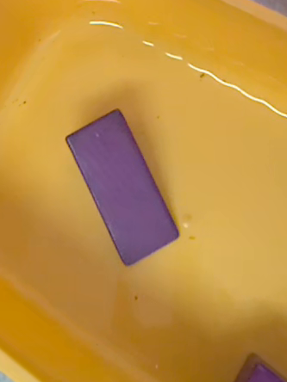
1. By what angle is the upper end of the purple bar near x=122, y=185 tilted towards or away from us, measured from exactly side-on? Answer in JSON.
{"direction": "towards", "degrees": 4}
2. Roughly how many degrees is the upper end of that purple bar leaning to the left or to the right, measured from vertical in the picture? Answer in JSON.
{"direction": "left", "degrees": 24}
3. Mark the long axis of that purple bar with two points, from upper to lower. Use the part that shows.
x=94, y=120 and x=153, y=253
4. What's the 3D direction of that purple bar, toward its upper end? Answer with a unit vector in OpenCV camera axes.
(-0.43, -0.90, -0.09)
